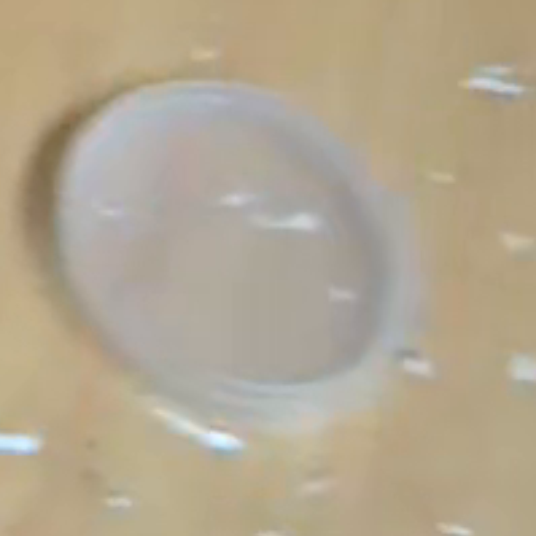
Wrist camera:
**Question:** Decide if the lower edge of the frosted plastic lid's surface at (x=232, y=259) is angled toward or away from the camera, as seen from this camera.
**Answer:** Toward the camera

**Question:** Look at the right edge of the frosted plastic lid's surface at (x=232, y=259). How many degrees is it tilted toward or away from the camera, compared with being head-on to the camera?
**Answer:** 12 deg away from the camera

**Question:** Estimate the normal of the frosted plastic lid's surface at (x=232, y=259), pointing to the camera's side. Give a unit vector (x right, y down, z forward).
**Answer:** x=0.20, y=-0.40, z=-0.89

